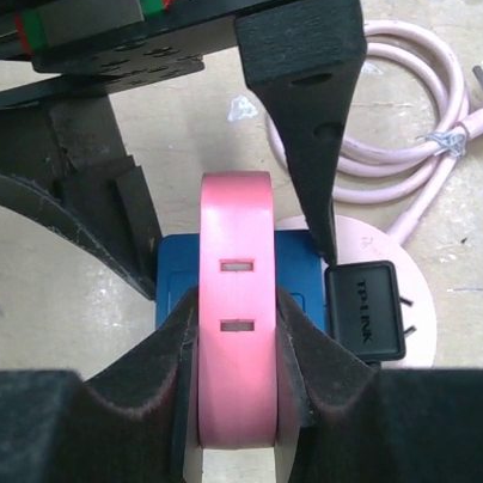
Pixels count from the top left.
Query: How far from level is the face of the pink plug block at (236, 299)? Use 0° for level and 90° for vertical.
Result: 6 degrees
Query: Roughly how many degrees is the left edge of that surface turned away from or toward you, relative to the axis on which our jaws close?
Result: 1 degree away
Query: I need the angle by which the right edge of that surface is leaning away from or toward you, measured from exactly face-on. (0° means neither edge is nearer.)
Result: 1 degree toward
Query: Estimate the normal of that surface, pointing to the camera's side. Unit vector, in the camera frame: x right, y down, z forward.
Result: (-0.02, -0.24, -0.97)
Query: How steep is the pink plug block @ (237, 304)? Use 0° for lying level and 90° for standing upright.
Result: 1 degree
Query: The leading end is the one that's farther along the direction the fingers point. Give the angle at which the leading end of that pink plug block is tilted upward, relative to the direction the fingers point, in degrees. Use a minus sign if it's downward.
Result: 26
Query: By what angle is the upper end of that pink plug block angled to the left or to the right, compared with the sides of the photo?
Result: 2 degrees left
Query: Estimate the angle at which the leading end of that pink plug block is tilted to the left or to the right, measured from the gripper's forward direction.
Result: 2 degrees left
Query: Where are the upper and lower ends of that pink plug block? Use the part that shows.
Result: (233, 172) and (241, 448)
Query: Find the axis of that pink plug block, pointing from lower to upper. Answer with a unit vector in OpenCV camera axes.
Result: (-0.03, -0.97, 0.23)
